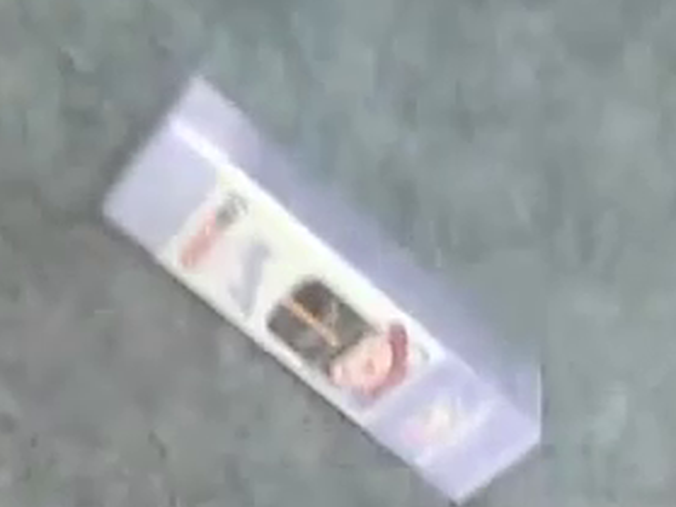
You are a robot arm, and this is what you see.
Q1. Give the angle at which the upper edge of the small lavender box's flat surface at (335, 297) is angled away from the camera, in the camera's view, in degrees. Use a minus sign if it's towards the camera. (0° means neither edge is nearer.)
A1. -30

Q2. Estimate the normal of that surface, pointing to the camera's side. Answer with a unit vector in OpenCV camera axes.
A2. (-0.13, 0.46, -0.88)

